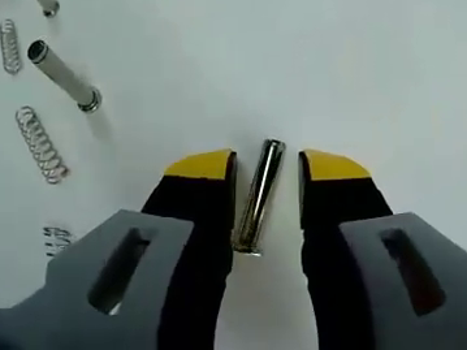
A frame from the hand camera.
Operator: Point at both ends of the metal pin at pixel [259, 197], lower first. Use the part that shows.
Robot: [241, 252] and [275, 139]
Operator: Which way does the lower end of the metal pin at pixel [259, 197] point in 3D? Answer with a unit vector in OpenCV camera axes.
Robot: [-0.30, 0.95, -0.08]
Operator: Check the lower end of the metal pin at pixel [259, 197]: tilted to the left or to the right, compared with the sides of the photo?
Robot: Left
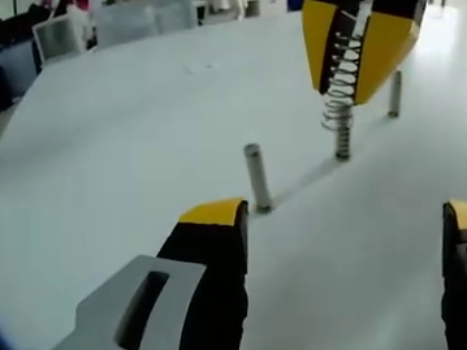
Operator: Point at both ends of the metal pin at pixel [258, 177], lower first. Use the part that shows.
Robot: [265, 211] and [251, 143]
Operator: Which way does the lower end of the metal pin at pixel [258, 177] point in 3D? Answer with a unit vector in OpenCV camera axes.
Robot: [0.18, 0.75, 0.64]
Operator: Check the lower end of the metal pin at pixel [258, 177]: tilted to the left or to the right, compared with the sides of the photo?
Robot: Right
